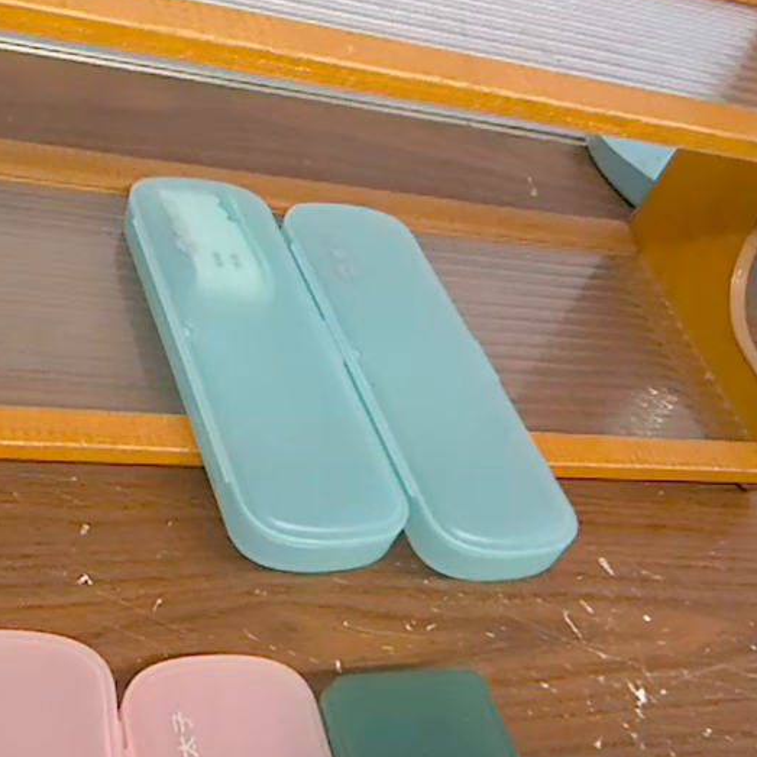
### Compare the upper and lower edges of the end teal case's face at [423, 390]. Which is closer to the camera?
the lower edge

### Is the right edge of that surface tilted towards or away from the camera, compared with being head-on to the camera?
away from the camera

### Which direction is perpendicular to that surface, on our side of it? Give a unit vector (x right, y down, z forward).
x=0.39, y=-0.69, z=-0.60

